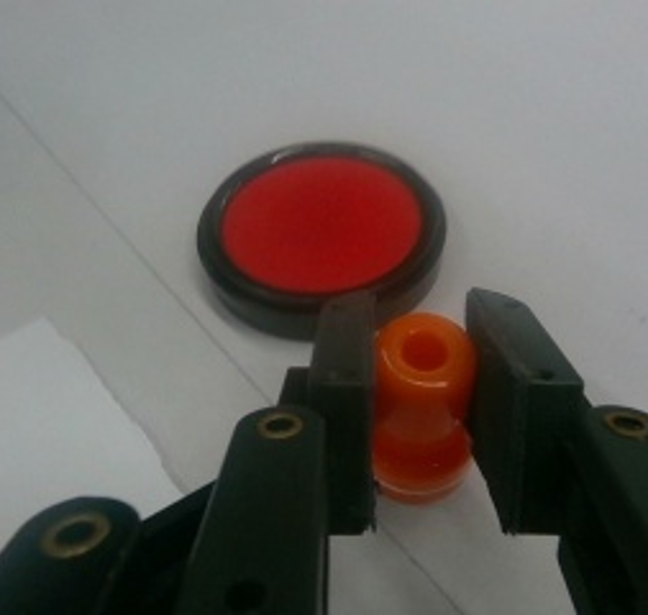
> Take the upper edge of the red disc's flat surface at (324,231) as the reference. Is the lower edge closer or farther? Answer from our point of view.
Closer.
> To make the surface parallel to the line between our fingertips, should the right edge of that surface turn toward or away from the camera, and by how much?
Turn it away from the camera by 2°.
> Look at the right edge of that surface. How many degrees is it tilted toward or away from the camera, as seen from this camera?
Toward by 7°.
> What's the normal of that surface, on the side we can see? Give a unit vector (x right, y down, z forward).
(-0.09, -0.62, -0.78)
